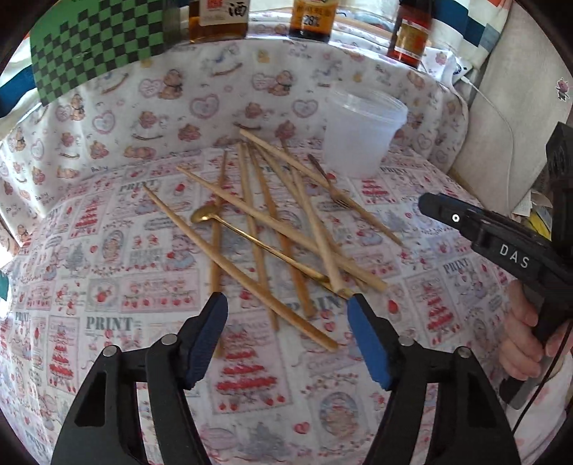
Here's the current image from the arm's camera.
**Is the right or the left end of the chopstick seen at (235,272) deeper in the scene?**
left

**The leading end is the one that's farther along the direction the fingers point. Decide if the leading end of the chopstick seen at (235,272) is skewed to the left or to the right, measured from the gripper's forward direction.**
left

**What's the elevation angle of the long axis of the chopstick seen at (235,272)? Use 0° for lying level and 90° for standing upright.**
1°

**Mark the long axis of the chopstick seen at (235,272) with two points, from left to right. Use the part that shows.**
(142,185) and (336,349)

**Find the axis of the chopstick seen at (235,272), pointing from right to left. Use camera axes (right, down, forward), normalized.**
[-0.79, -0.54, 0.29]

